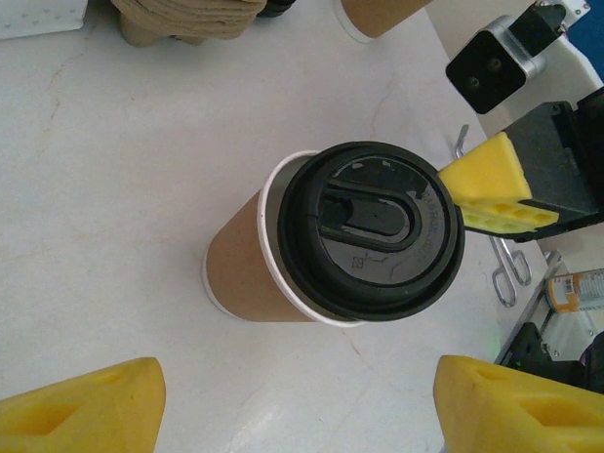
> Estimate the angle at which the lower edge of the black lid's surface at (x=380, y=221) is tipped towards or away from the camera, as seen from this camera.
towards by 14°
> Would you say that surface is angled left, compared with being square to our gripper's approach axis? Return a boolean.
false
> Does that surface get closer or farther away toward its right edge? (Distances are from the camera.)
farther away
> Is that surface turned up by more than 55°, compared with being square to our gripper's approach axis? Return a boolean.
false
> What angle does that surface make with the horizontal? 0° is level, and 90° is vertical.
24°
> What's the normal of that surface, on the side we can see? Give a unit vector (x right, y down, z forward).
x=0.26, y=-0.20, z=-0.94
